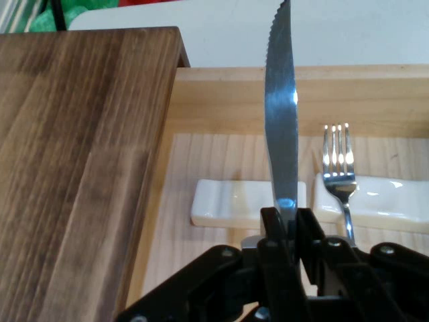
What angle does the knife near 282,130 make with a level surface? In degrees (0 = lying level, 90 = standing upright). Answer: 34 degrees
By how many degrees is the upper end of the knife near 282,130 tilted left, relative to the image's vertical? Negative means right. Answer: 2
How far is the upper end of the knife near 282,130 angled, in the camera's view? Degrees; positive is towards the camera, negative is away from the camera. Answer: 1
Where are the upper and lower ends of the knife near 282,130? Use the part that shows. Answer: 277,1 and 288,253
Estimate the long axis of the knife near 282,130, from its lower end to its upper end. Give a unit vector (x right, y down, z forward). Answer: (-0.06, -1.00, -0.08)
